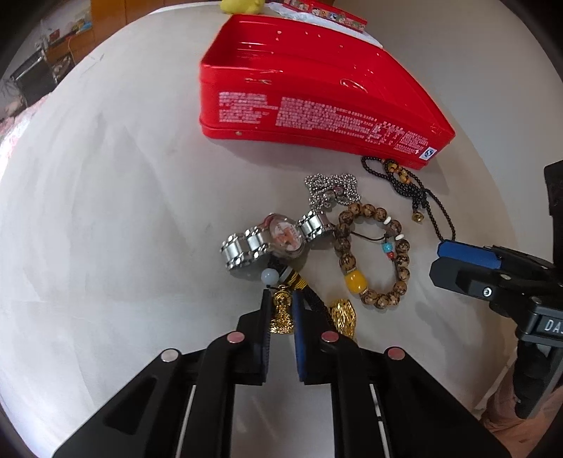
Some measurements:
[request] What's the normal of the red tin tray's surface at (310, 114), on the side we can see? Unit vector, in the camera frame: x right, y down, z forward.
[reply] x=0.08, y=0.91, z=-0.40
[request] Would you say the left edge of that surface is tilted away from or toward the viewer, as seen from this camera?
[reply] toward
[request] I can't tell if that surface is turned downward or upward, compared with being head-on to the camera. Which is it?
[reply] down
